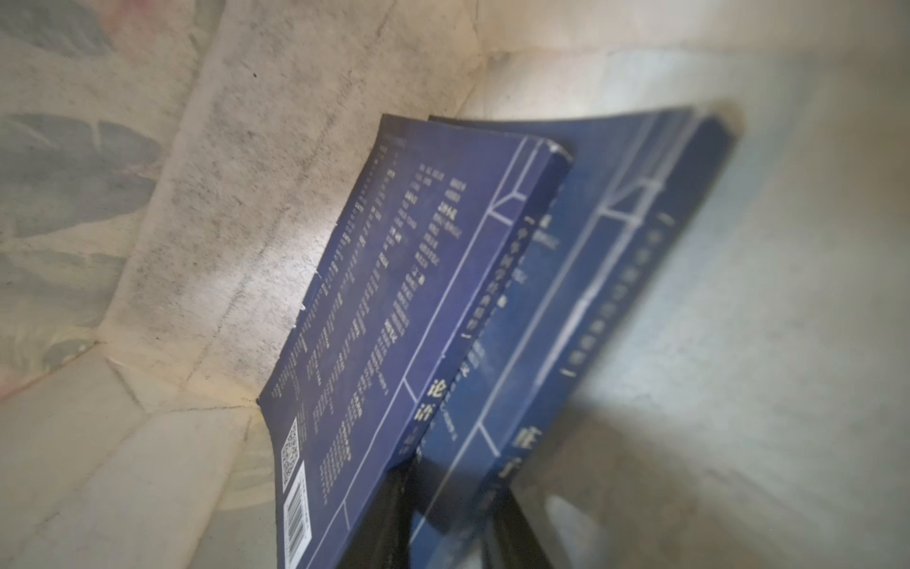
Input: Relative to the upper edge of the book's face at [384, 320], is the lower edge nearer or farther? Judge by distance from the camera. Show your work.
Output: Normal (right, down, forward): x=-0.69, y=-0.27, z=-0.67
Result: Nearer
